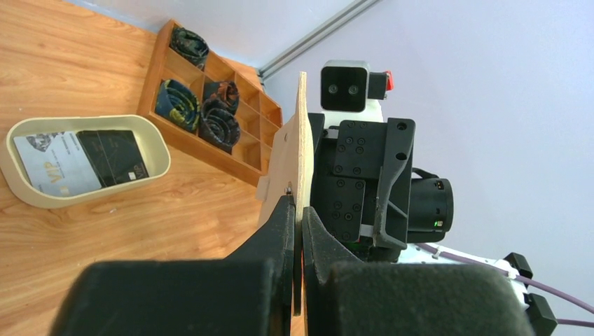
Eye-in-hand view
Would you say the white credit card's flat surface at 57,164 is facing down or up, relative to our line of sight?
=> Up.
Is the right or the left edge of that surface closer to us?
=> Left.
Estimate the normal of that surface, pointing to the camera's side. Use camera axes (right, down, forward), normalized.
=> (0.79, -0.38, -0.47)
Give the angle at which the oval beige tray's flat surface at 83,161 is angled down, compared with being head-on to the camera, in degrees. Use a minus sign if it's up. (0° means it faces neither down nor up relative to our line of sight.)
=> -25
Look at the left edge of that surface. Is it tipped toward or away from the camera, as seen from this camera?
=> Toward.
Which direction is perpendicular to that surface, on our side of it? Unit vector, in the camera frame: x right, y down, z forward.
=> (0.80, -0.38, -0.48)
